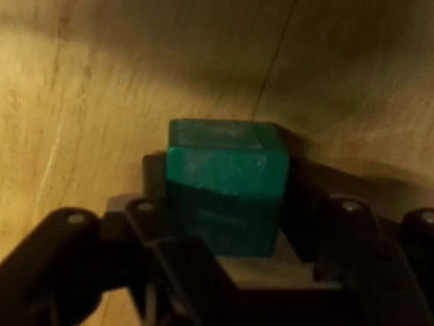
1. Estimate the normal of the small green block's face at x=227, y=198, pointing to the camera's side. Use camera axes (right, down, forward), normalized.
x=0.09, y=0.32, z=-0.94
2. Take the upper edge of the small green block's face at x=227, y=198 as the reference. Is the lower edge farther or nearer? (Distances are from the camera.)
Farther.
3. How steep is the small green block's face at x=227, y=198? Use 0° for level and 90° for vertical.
5°.
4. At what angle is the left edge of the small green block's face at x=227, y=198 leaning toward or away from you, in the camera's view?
7° toward.
